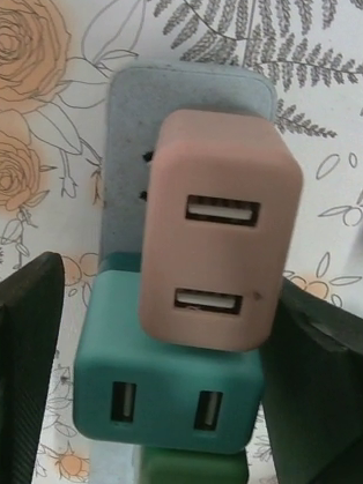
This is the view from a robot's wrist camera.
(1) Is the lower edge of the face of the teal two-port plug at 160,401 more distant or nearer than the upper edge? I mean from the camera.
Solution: More distant
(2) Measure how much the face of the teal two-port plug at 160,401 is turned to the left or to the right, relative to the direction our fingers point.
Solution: Left by 3 degrees
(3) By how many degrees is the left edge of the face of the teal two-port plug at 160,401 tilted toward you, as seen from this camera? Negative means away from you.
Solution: -3
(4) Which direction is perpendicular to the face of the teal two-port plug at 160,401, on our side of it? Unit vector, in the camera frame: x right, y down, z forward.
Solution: (0.01, 0.44, -0.90)
